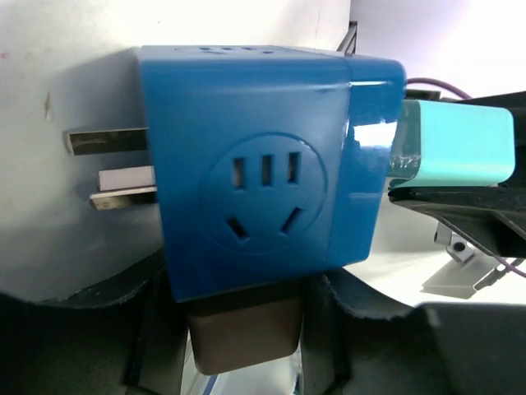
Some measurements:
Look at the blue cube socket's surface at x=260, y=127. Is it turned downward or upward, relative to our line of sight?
down
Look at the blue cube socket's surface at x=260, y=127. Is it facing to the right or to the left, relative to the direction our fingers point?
right
